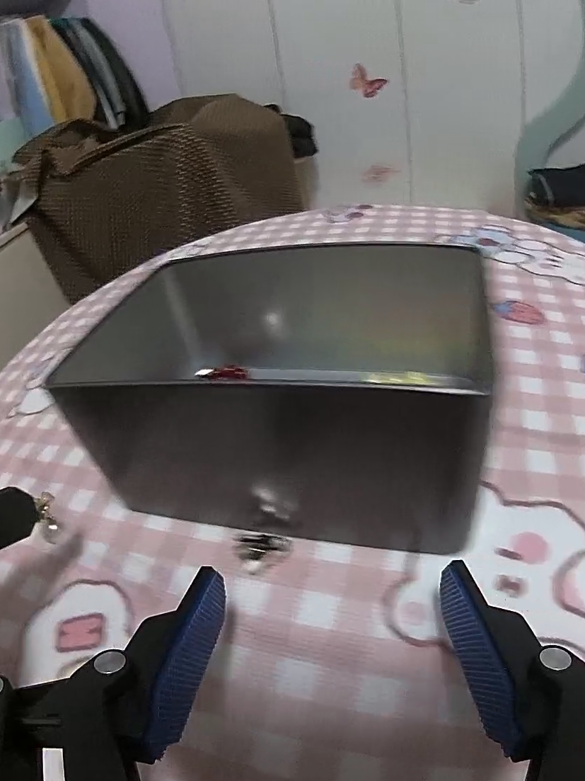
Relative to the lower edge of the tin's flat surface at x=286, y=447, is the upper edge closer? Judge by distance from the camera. yes
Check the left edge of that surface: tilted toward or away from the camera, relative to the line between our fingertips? away
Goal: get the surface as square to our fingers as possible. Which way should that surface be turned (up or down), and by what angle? turn it 36° up
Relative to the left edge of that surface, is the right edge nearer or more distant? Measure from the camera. nearer
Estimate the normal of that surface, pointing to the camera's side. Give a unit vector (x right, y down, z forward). [-0.28, 0.63, -0.73]
